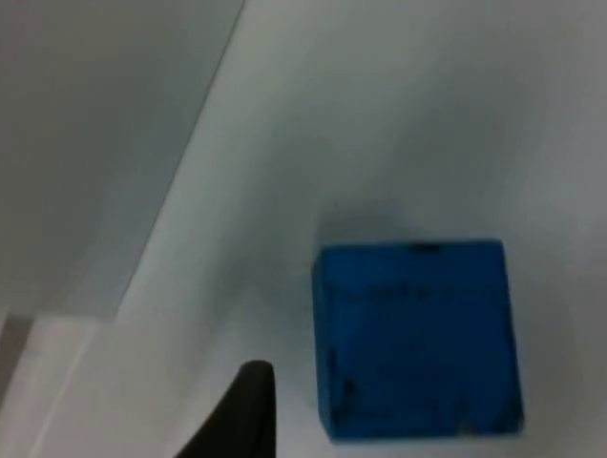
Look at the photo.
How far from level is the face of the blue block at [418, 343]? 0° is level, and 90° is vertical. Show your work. Normal (right, down, forward): x=0.02, y=-0.24, z=-0.97
Up: x=0.04, y=-0.23, z=-0.97
Result: 1°.
